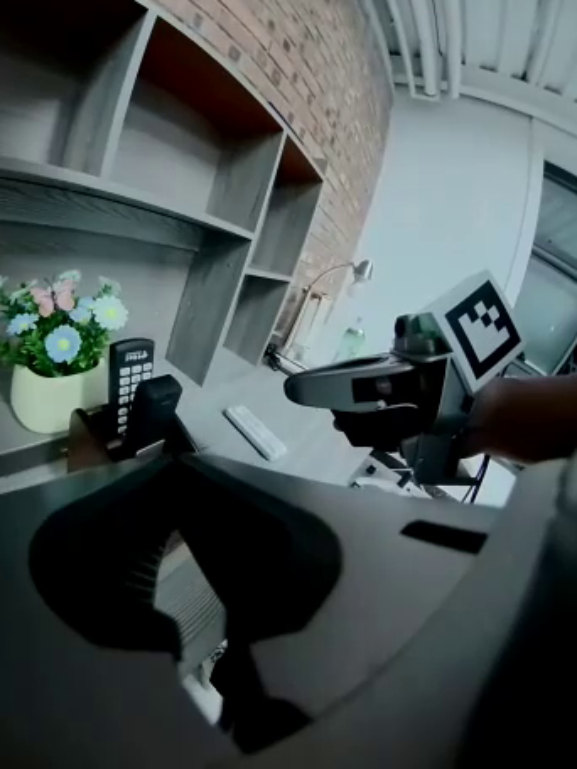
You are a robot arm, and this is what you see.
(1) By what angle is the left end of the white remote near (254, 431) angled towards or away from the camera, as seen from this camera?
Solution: away by 12 degrees
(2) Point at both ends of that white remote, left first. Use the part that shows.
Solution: (228, 405) and (281, 457)
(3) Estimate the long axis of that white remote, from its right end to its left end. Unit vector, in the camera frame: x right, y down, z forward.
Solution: x=-0.75, y=-0.62, z=0.23
